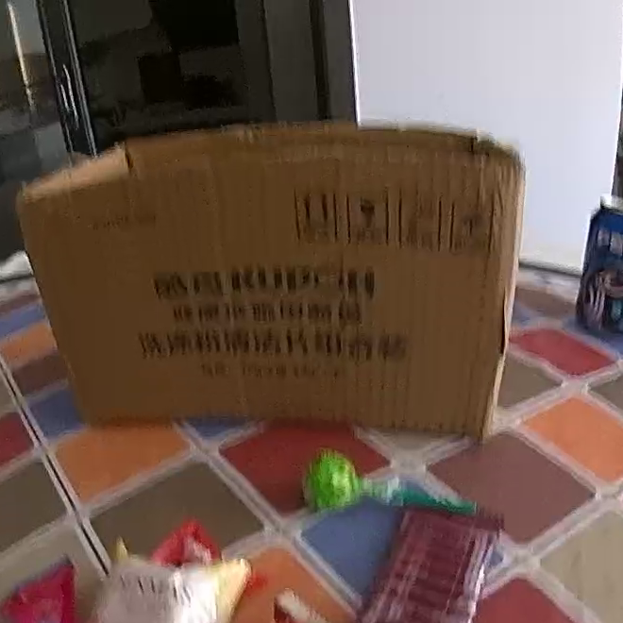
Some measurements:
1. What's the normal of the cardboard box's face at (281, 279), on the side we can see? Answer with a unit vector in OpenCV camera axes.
(-0.15, 0.43, -0.89)
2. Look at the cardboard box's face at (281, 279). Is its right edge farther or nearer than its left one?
Nearer
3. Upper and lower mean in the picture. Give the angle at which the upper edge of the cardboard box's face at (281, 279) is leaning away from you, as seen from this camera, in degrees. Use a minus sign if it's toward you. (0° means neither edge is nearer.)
-23
